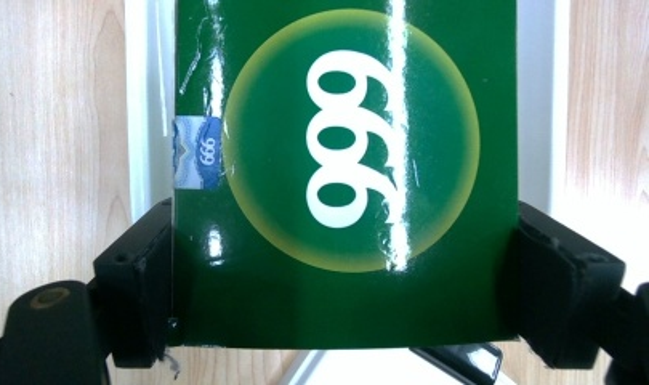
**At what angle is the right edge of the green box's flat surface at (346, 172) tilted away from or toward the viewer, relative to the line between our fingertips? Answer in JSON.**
{"direction": "away", "degrees": 1}

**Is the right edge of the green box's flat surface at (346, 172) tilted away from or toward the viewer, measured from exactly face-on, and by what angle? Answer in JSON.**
{"direction": "away", "degrees": 8}

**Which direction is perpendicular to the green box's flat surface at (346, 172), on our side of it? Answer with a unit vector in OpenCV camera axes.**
(0.07, 0.04, -1.00)

